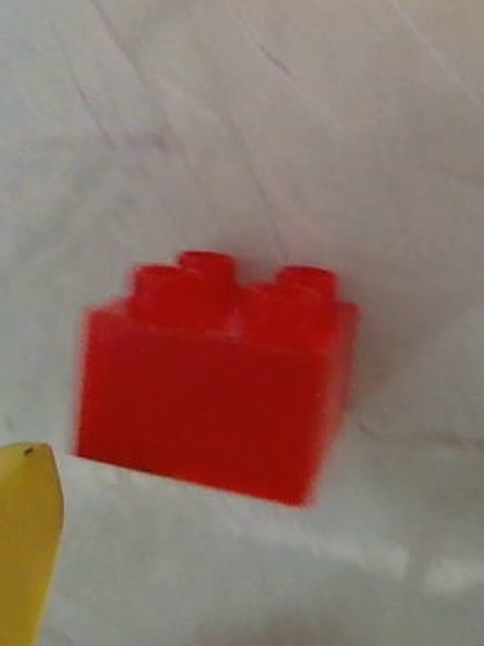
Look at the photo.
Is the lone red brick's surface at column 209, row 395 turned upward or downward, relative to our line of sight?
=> down
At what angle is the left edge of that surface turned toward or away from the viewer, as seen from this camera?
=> away by 18°
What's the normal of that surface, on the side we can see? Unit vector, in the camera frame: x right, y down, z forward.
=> (-0.25, 0.17, -0.95)
